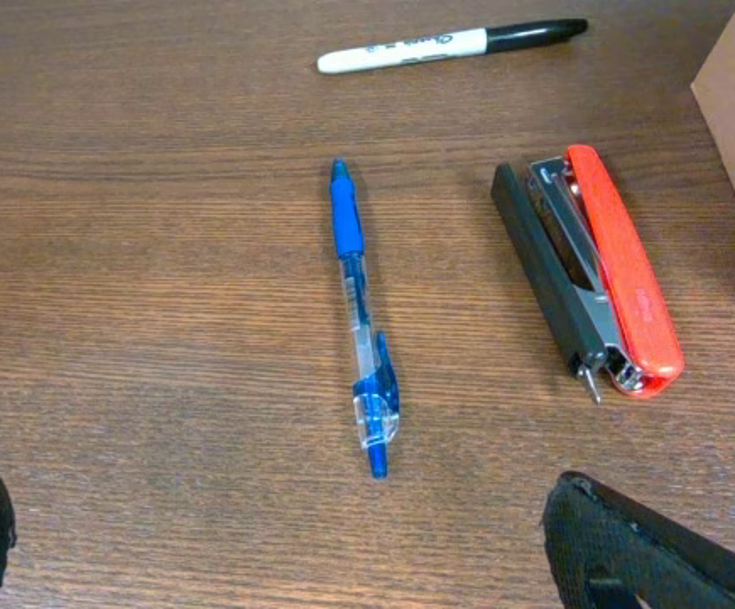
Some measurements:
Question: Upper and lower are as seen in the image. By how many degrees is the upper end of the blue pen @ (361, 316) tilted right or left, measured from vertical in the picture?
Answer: left by 9 deg

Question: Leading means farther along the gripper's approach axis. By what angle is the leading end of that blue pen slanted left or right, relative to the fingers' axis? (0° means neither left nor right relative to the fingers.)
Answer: left by 6 deg

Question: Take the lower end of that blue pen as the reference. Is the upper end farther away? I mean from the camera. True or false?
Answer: true

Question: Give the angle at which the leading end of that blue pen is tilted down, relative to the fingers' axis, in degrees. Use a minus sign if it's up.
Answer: -35

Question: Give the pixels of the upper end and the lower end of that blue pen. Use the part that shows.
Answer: (335, 160) and (388, 477)

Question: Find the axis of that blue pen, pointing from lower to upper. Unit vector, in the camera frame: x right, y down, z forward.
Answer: x=-0.15, y=-0.87, z=0.47

